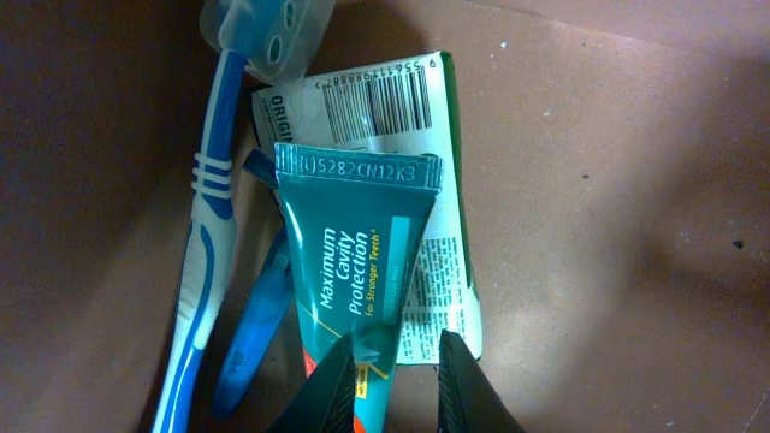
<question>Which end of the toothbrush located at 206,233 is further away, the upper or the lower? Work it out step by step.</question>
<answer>Ends: lower 180,431; upper 231,50
Axis, upper to lower (right, down, forward): (-0.25, 0.93, 0.27)
Result: the lower end</answer>
